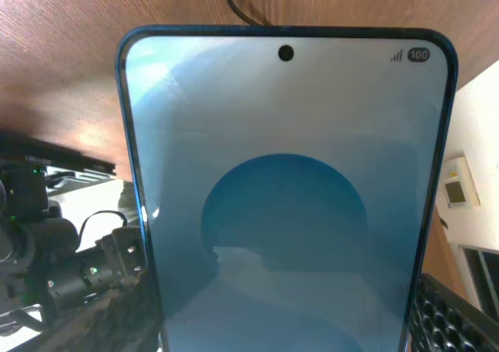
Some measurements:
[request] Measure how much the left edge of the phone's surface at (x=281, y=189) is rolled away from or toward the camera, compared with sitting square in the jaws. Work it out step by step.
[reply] Normal (right, down, forward): (-0.14, 0.32, -0.94)
Line between the fingertips: (0.99, 0.01, -0.13)
Result: 1° away from the camera
